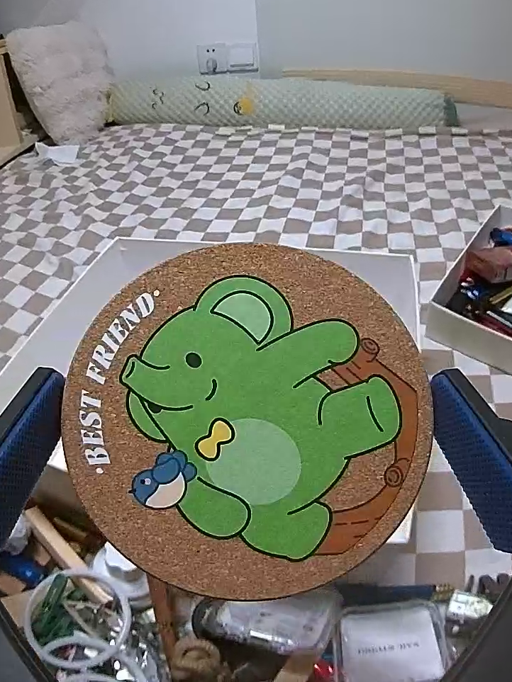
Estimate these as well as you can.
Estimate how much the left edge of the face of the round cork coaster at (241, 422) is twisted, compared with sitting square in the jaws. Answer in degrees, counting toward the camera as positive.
0
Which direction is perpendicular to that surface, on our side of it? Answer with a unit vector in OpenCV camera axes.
x=0.01, y=-0.26, z=-0.97
